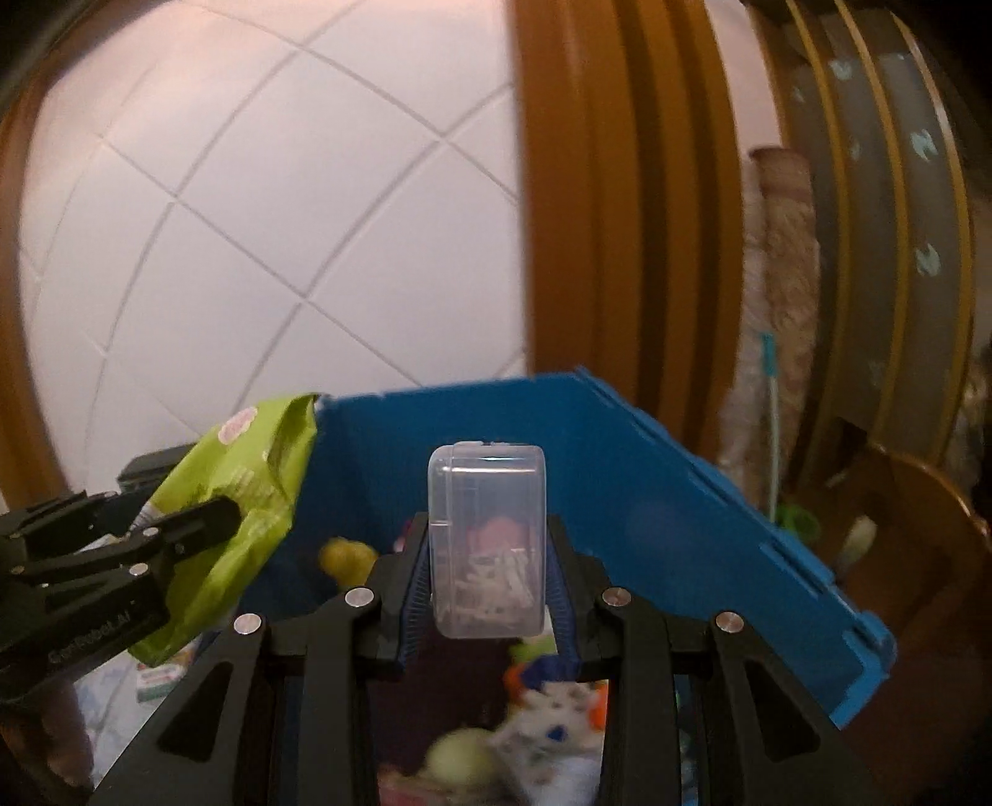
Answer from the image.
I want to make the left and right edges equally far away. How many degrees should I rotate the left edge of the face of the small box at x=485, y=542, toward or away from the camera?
turn it away from the camera by 1 deg
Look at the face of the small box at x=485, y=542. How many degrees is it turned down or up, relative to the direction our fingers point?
up by 17 deg
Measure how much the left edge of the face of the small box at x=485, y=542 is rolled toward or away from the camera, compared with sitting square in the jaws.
toward by 1 deg
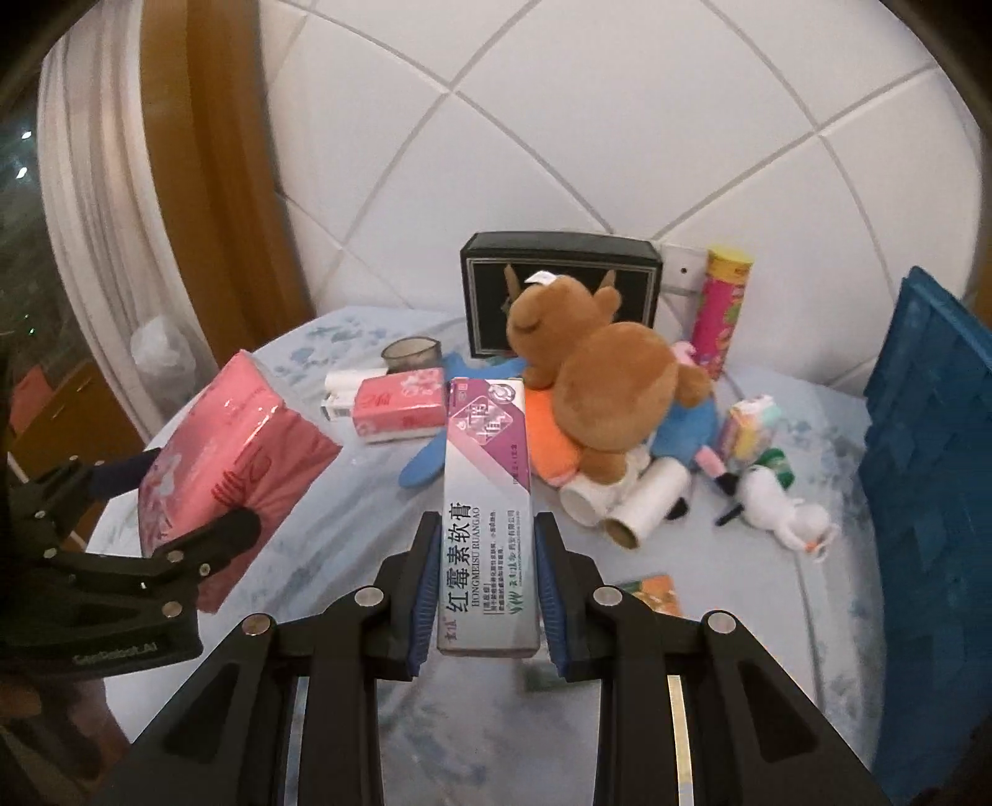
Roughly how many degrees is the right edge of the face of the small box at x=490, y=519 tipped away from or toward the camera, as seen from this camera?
0 deg
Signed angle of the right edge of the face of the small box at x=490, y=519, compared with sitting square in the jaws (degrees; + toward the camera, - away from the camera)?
1
